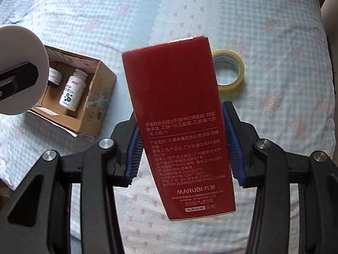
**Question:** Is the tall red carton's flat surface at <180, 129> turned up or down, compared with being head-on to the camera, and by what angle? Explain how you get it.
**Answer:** Normal (right, down, forward): (-0.13, 0.34, -0.93)
Result: down by 20 degrees

